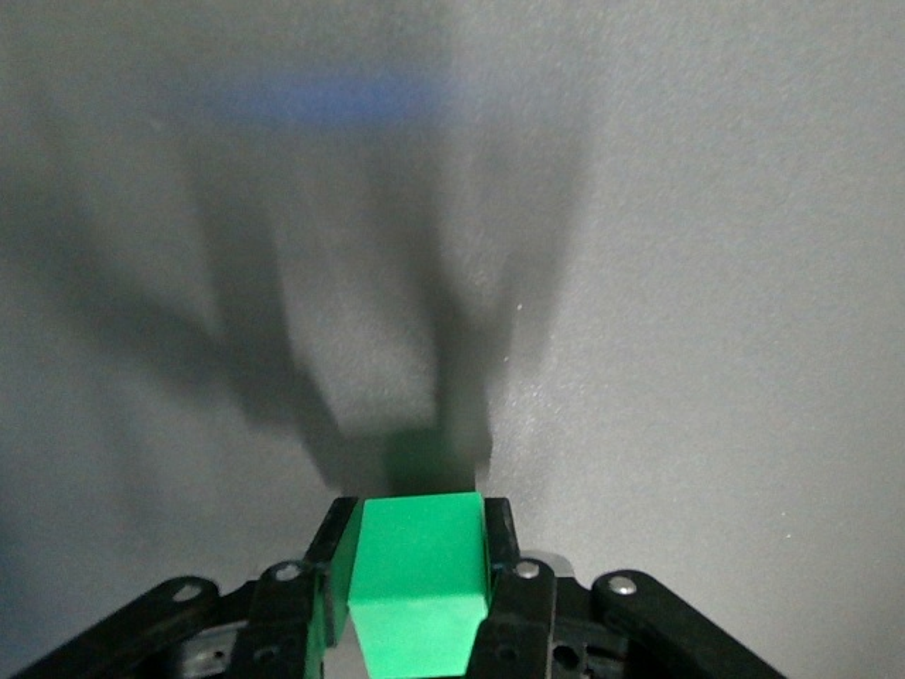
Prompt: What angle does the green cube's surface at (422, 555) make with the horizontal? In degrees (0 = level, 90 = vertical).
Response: 86 degrees.

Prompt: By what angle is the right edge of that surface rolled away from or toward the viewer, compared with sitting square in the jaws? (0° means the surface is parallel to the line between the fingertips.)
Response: 1 degree away.

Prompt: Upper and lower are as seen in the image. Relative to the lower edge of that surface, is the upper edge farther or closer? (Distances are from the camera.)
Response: Farther.

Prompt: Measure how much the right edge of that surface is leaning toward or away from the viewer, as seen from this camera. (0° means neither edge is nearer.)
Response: 4 degrees toward.

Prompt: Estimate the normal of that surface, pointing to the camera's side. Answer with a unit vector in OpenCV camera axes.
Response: [-0.01, -0.83, -0.56]

